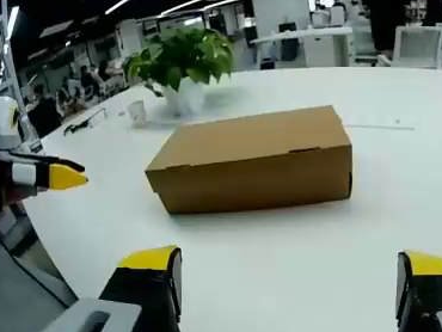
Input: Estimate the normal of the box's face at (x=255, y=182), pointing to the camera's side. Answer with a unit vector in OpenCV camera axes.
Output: [-0.20, 0.59, -0.79]
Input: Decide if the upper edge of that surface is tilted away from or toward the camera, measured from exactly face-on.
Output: Toward
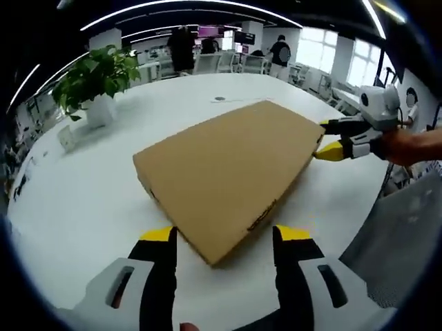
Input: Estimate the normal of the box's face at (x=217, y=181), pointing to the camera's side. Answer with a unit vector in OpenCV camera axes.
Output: [0.10, -0.67, -0.73]
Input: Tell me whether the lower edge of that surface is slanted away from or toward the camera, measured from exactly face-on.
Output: Toward
